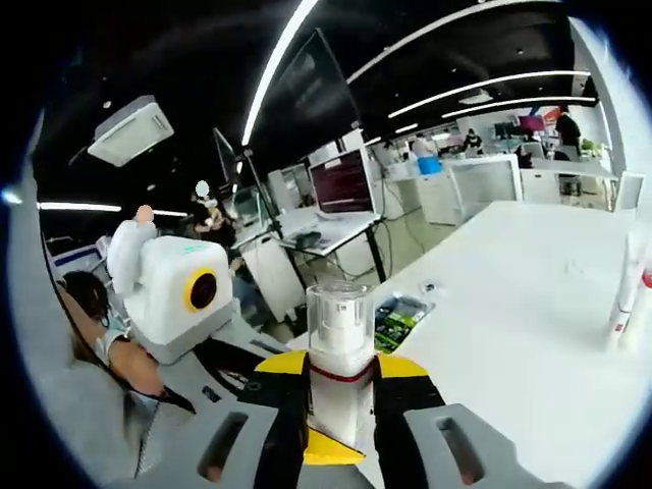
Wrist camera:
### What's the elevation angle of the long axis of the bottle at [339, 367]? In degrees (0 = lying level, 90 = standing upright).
64°

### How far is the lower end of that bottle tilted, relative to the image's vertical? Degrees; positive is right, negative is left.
0

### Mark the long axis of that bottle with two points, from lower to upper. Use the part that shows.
[339, 449] and [338, 282]

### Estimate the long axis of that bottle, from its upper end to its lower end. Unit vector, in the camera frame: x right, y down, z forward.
x=0.00, y=1.00, z=-0.02

